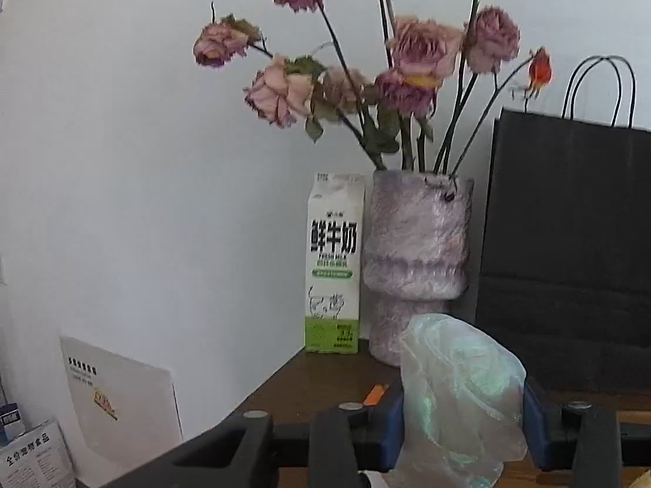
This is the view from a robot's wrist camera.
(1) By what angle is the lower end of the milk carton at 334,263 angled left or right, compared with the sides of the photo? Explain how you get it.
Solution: Ends: lower 333,353; upper 338,172
Result: 1° left
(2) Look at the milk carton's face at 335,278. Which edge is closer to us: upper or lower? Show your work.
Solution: Normal (right, down, forward): [-0.14, 0.12, -0.98]
Result: upper
